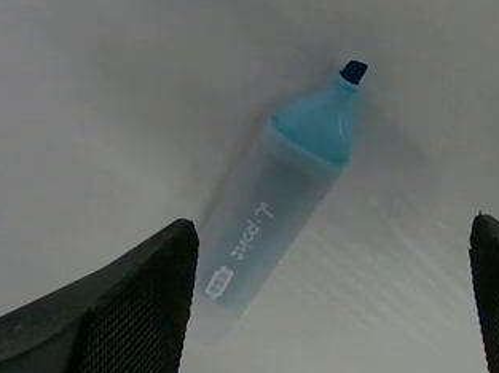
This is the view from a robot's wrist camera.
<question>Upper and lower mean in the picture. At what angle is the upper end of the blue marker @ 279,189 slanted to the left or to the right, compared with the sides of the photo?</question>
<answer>31° right</answer>
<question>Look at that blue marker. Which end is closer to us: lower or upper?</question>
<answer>Upper</answer>
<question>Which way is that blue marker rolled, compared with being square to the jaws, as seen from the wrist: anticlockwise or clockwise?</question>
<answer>Clockwise</answer>
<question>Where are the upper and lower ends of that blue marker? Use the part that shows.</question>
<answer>357,59 and 198,324</answer>
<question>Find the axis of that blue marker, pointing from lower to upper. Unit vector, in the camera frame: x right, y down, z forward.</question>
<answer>[0.42, -0.74, -0.53]</answer>
